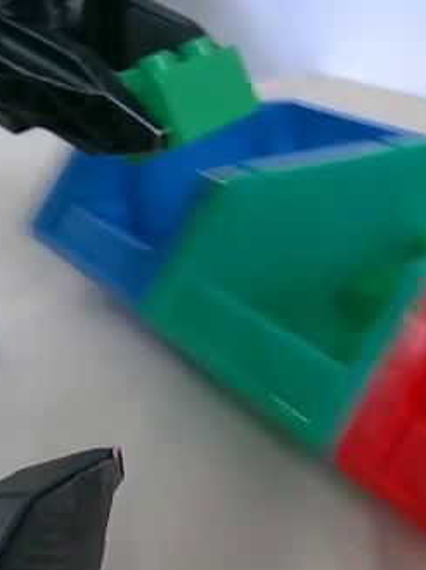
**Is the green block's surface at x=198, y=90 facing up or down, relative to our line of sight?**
up

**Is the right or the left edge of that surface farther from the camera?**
the right edge

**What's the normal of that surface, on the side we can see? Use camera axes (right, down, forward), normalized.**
[0.60, -0.10, -0.80]

